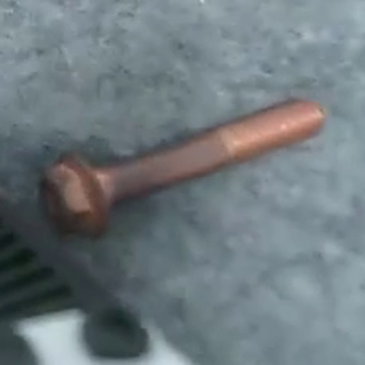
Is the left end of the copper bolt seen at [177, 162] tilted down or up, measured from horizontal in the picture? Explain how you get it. Ends: left [45, 207]; right [323, 111]
Result: Down
